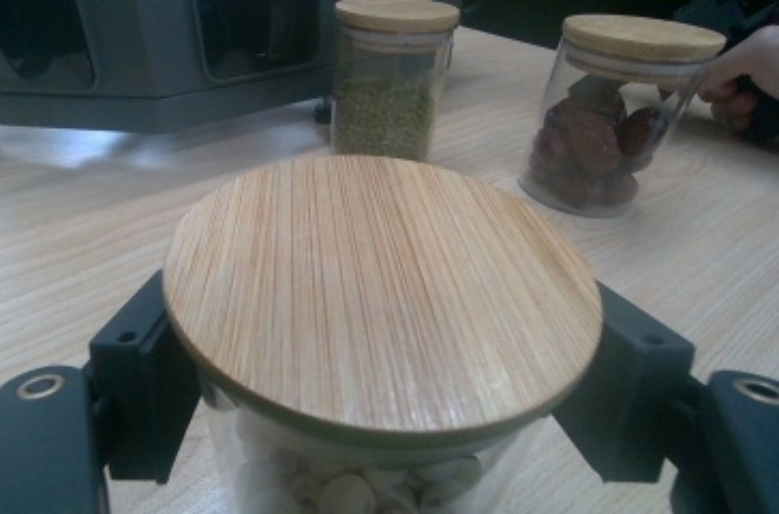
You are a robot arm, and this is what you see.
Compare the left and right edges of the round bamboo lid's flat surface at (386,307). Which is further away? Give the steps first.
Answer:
Normal (right, down, forward): (0.12, -0.80, -0.59)
Result: Right.
